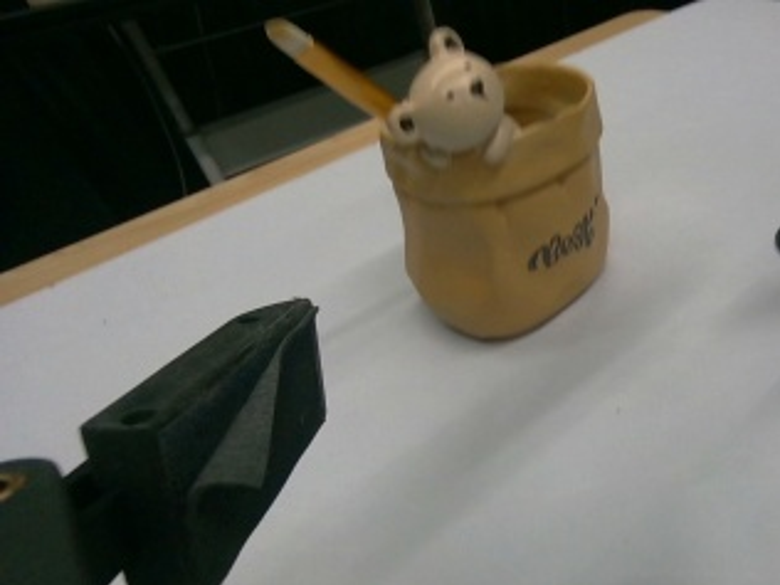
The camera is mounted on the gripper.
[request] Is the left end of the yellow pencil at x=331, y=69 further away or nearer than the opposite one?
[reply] Nearer
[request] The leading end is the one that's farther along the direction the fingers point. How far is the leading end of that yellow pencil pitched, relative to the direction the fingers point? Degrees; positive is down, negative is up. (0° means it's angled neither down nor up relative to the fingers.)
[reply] 27
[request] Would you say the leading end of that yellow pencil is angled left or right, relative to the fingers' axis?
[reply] Right
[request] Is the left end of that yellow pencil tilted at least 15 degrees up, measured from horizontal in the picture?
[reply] Yes
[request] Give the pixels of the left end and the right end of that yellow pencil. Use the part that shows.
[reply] x=265, y=23 and x=390, y=111
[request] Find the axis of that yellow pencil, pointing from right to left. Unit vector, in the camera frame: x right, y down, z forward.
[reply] (-0.62, -0.15, -0.77)
